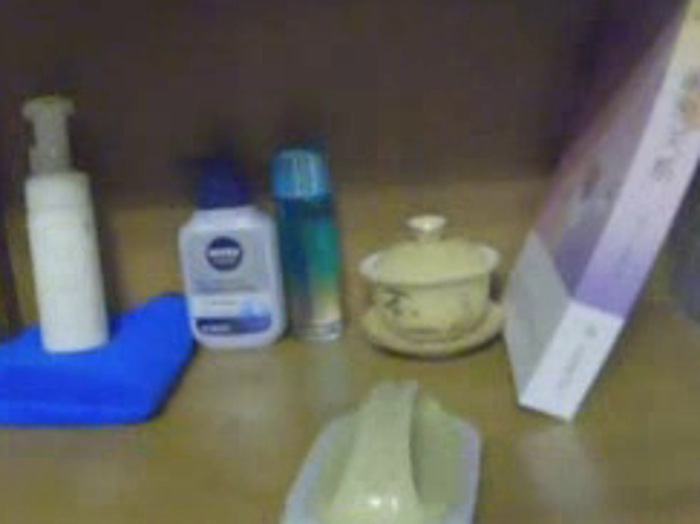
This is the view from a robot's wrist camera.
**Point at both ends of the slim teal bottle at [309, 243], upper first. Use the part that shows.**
[296, 144] and [321, 341]

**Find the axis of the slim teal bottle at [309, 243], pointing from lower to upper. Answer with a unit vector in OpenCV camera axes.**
(-0.09, -0.94, -0.33)

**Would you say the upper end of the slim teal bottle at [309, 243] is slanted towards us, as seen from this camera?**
Yep

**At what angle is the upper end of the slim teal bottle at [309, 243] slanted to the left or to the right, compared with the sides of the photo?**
To the left by 7 degrees

